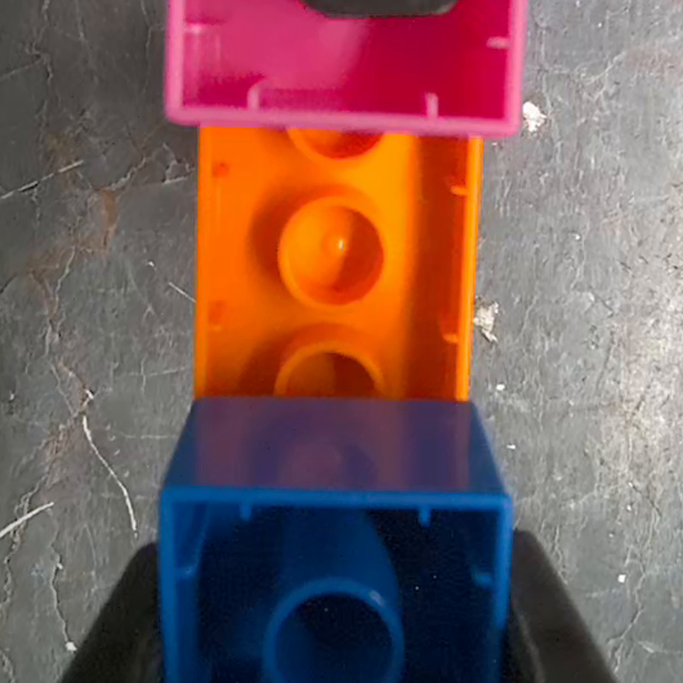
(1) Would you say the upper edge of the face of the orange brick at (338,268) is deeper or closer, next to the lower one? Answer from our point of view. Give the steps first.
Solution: Normal (right, down, forward): x=-0.04, y=0.36, z=-0.93
Result: Closer
